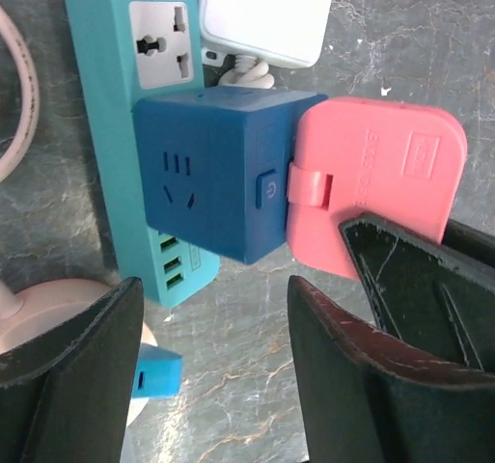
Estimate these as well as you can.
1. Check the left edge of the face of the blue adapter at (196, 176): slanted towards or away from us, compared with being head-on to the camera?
away
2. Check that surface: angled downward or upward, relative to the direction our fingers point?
up
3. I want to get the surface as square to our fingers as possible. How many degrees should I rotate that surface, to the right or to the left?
turn it right by 38°
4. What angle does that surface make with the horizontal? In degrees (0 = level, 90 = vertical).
65°
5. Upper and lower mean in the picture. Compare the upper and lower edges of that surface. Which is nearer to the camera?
upper
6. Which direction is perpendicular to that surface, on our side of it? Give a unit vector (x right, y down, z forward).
x=-0.52, y=0.33, z=-0.79
